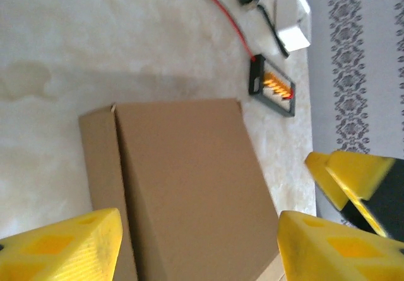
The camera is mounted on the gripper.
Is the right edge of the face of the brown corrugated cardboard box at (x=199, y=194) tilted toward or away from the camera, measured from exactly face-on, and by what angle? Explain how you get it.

Normal (right, down, forward): (0.69, -0.28, -0.67)
Result: away from the camera by 44 degrees

